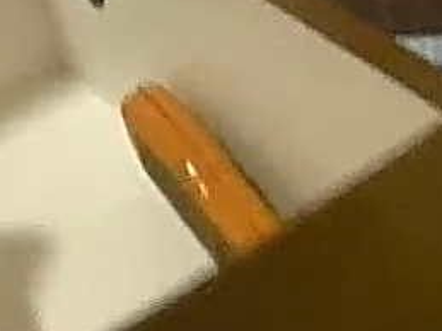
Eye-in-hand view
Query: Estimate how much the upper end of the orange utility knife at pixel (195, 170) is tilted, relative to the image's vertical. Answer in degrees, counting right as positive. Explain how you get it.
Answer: Ends: upper (132, 90); lower (257, 251)
Result: -38
